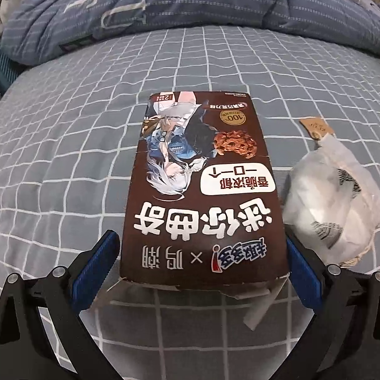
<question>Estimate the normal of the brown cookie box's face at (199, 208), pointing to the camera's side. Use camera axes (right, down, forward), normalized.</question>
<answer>x=-0.09, y=-0.43, z=-0.90</answer>
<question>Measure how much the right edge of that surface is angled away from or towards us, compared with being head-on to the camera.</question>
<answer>3 degrees towards us</answer>
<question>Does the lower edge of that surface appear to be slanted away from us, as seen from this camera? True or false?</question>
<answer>False</answer>
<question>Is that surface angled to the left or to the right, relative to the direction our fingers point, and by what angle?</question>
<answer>7 degrees to the left</answer>
